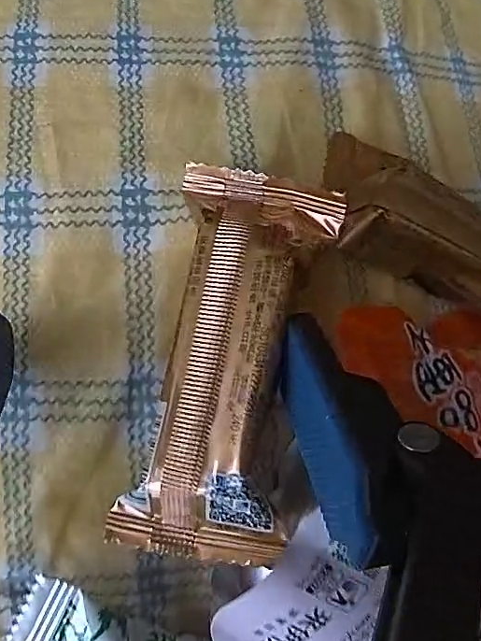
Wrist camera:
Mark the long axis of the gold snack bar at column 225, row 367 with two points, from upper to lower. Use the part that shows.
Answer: column 260, row 173 and column 180, row 557
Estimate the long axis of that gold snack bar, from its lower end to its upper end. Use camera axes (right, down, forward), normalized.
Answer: [0.17, -0.94, 0.28]
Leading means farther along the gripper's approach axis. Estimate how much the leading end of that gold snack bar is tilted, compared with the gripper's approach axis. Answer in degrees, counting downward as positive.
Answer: -46
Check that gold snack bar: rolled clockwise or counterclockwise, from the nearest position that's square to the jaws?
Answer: CW
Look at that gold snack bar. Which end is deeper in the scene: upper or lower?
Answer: upper
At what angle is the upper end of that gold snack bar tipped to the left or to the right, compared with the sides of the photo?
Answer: 12 degrees right
